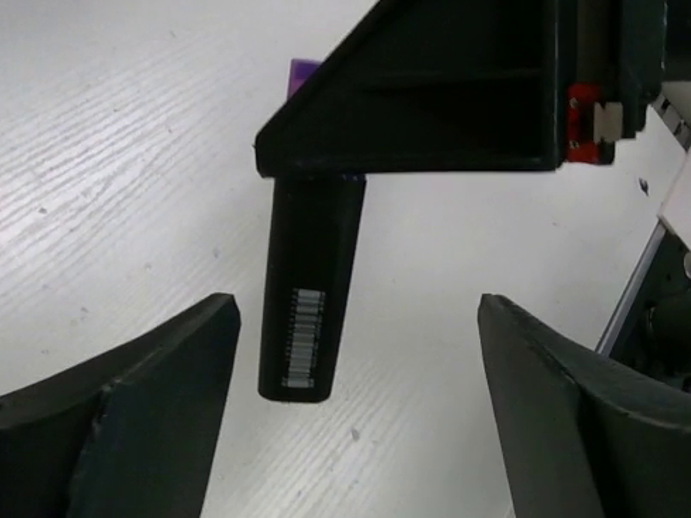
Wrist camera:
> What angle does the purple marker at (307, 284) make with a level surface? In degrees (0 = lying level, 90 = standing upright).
33°
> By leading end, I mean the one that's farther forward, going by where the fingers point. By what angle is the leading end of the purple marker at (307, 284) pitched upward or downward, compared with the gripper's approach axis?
55° upward
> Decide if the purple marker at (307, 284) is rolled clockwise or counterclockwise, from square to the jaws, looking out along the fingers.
clockwise
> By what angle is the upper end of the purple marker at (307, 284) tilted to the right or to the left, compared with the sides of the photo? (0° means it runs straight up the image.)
7° to the right
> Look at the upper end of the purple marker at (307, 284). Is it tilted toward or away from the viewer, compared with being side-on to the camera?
toward the viewer
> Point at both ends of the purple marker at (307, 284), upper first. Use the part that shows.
(321, 169) and (292, 403)
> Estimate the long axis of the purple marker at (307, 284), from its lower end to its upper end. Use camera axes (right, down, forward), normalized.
(0.13, -0.95, -0.30)
